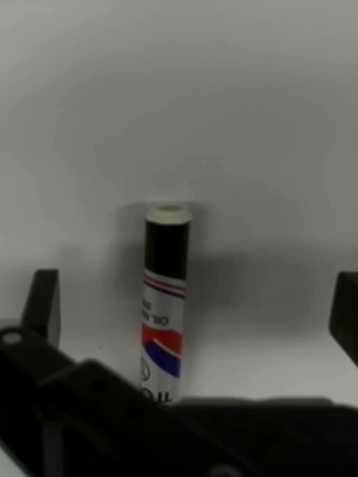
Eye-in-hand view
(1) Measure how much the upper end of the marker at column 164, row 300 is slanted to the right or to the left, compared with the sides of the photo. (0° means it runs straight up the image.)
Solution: 3° right
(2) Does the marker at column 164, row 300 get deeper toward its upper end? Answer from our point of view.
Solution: no
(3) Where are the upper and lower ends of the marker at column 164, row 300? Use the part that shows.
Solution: column 170, row 202 and column 158, row 402
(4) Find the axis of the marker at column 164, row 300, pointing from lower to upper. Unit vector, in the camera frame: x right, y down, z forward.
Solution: [0.06, -0.95, -0.30]
